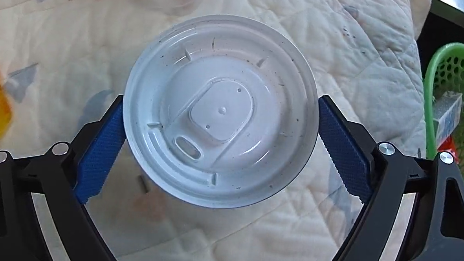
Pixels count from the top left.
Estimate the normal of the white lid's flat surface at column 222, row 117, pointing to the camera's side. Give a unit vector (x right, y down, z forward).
x=0.05, y=-0.04, z=-1.00
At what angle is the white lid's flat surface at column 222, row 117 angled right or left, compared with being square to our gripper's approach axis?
0°
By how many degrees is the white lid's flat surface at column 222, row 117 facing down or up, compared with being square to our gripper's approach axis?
up by 41°
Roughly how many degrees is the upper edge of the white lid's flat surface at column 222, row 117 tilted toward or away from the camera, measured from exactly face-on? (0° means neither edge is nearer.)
away by 5°
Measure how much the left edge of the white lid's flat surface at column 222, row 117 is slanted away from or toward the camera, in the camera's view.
toward by 1°
